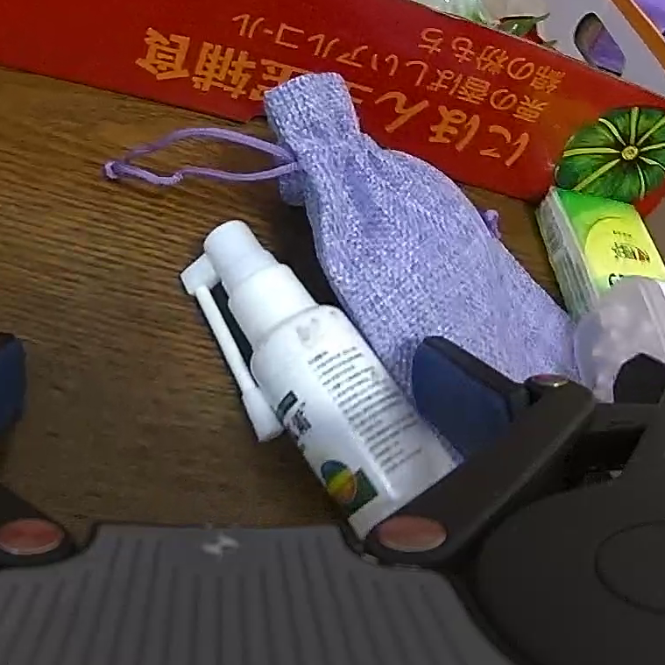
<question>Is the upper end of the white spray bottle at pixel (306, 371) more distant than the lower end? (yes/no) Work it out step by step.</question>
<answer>Ends: upper (204, 237); lower (409, 503)
Axis, lower to upper (right, down, forward): [-0.58, -0.70, 0.41]
Result: yes</answer>
